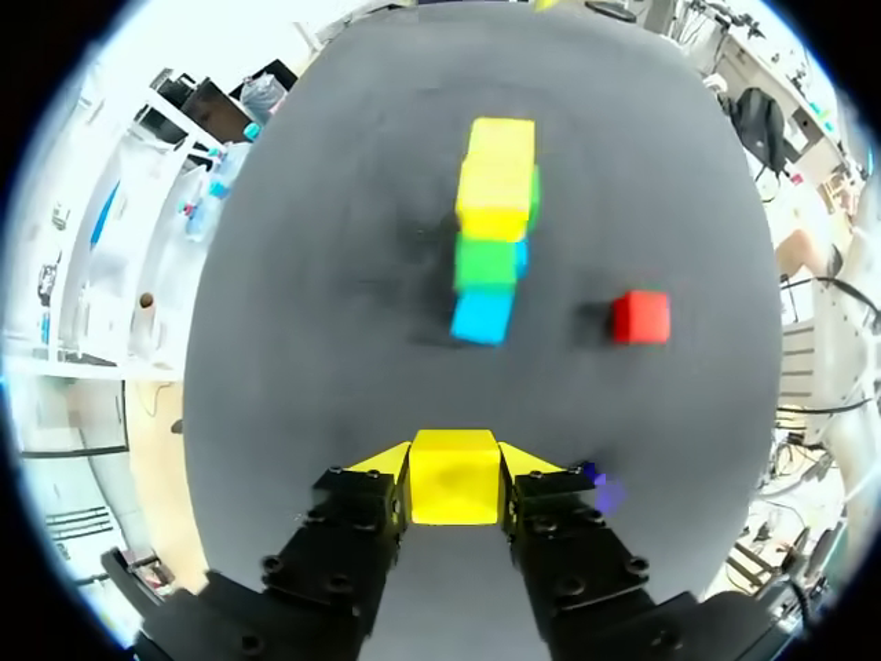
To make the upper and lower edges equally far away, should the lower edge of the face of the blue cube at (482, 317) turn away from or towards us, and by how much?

Turn it 6 degrees away from us

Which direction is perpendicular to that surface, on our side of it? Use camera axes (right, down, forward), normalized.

[-0.15, -0.05, -0.99]

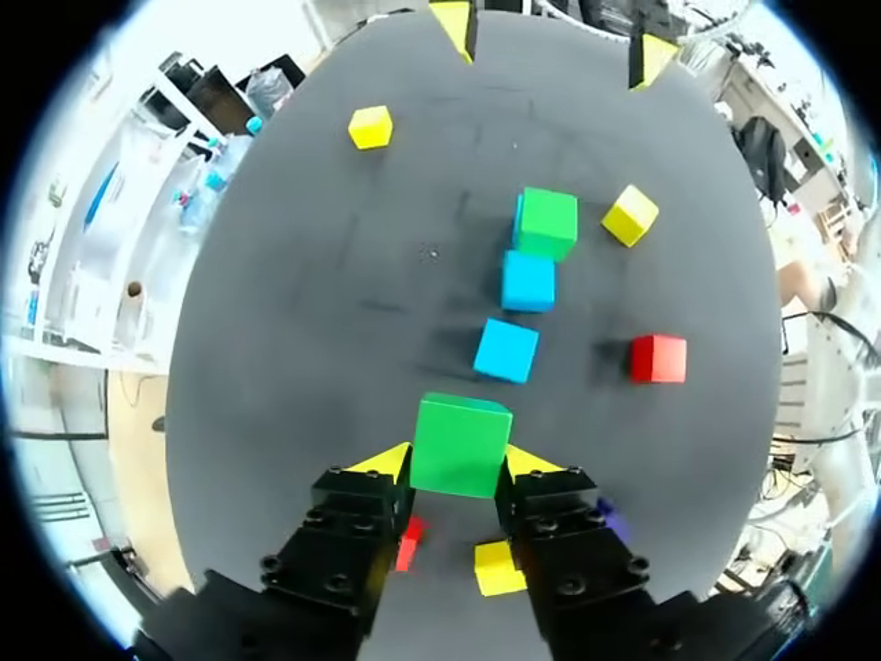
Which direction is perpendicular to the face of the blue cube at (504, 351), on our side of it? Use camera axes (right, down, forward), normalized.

[-0.11, -0.18, -0.98]

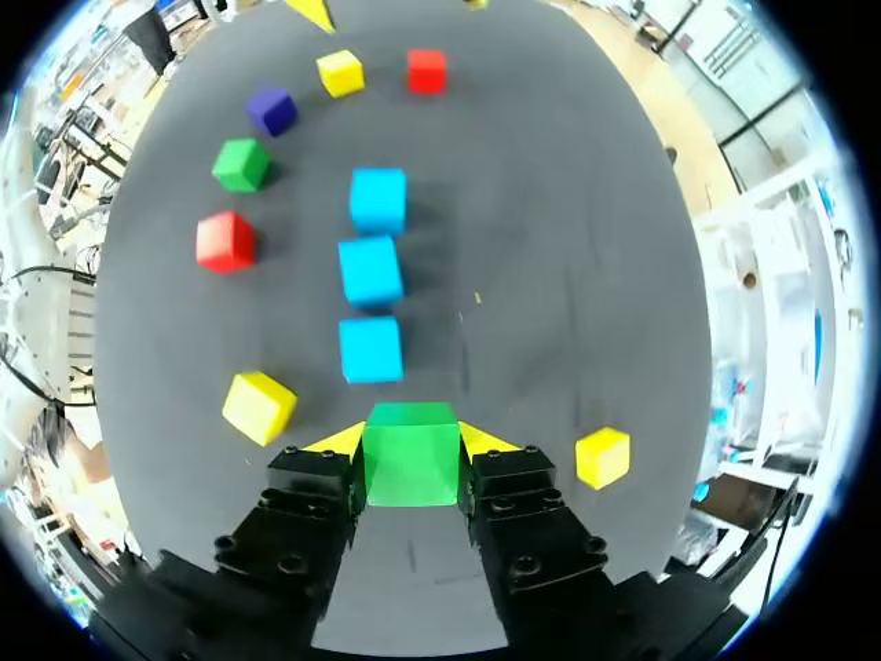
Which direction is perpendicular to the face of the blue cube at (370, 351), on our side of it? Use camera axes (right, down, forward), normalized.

[0.13, -0.06, -0.99]

